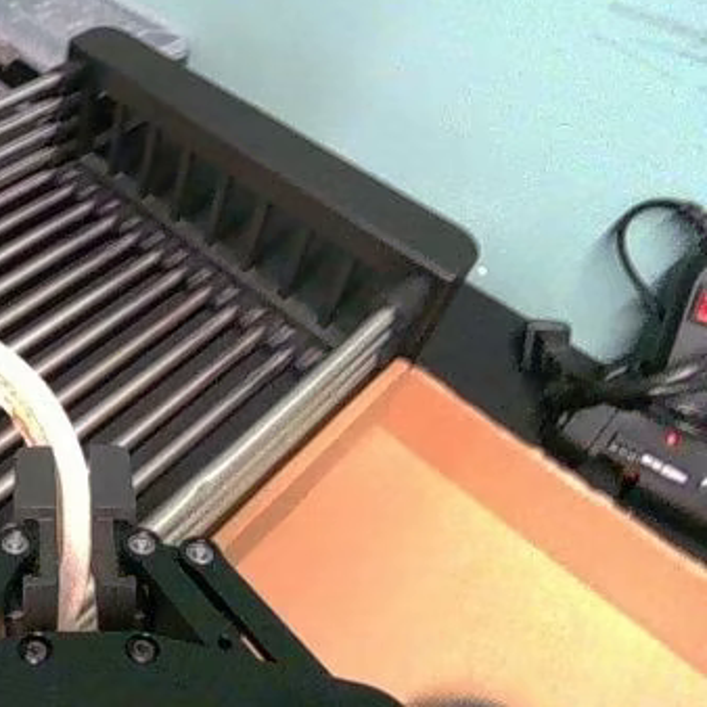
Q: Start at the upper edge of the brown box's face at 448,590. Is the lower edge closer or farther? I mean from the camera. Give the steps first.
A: Normal (right, down, forward): [0.30, -0.63, -0.72]
Result: Closer.
